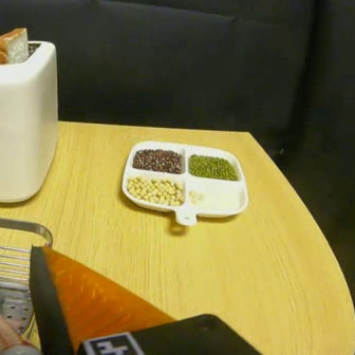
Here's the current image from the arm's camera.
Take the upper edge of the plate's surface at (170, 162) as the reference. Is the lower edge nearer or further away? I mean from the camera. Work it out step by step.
Normal (right, down, forward): [0.21, -0.78, -0.59]
Result: Nearer

